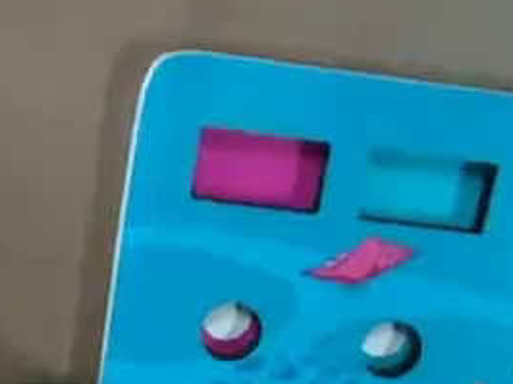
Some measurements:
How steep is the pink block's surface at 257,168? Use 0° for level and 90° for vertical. 1 deg
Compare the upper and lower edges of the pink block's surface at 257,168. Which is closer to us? Upper
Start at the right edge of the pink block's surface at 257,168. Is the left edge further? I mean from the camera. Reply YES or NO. NO
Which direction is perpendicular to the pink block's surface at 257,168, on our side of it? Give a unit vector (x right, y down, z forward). x=0.23, y=0.23, z=-0.94
